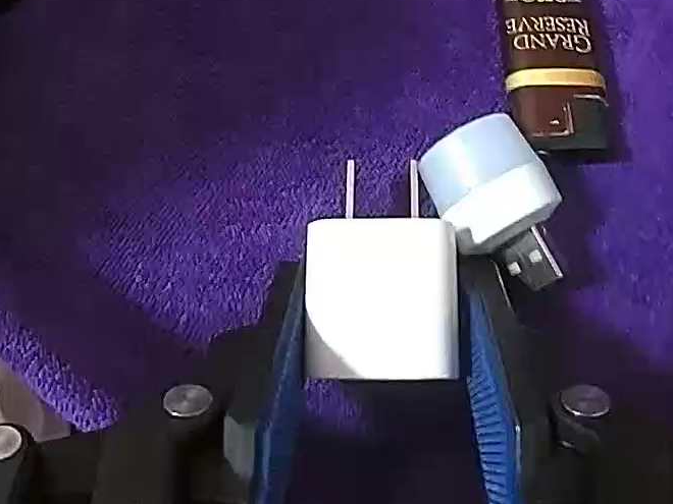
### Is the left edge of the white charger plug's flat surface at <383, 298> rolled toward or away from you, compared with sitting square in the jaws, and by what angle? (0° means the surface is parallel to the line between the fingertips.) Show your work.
Normal (right, down, forward): [-0.12, -0.22, -0.97]
Line between the fingertips: [1.00, 0.01, -0.08]
Result: 3 degrees away

